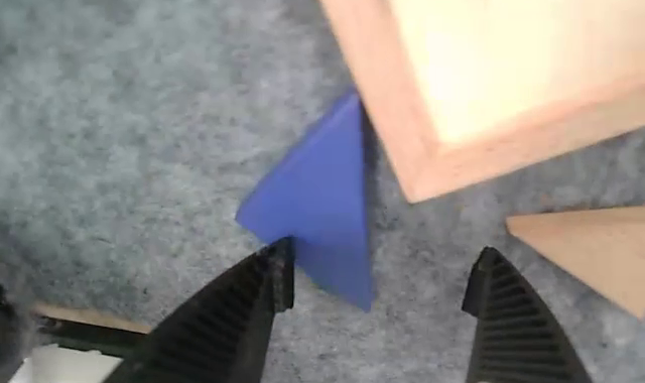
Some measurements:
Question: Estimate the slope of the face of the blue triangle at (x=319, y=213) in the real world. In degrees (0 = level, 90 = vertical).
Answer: 3 degrees.

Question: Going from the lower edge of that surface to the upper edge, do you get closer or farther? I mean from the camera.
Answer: Closer.

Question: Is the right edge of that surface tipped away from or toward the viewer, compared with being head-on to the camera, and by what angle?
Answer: 4 degrees toward.

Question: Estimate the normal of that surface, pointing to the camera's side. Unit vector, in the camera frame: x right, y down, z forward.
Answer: (-0.05, 0.56, -0.83)

